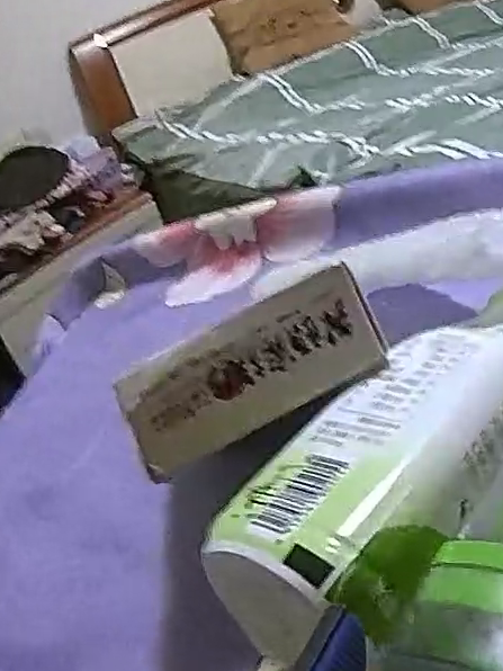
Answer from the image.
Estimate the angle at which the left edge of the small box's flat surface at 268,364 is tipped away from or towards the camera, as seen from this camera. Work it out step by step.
Normal (right, down, forward): x=-0.05, y=-0.11, z=-0.99
Result: 2 degrees away from the camera.
